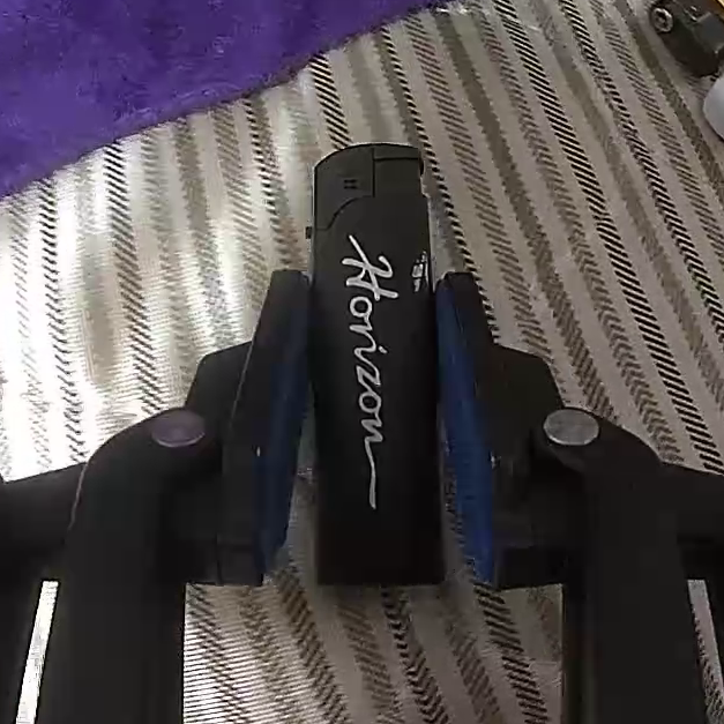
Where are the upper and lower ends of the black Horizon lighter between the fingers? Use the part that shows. column 365, row 144 and column 386, row 585
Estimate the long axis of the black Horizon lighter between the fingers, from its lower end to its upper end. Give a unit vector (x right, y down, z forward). x=-0.04, y=-0.99, z=0.12
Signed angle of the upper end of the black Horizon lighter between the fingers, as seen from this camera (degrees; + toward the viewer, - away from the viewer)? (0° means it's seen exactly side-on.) -7
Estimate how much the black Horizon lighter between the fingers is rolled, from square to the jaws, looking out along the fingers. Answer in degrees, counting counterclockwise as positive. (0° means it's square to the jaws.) 3
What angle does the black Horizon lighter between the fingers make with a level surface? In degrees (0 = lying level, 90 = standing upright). 5°
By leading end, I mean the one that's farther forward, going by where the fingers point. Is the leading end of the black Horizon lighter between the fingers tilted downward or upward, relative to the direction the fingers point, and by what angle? 48° up
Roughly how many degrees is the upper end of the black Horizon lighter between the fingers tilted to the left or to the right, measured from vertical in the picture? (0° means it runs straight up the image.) 3° left
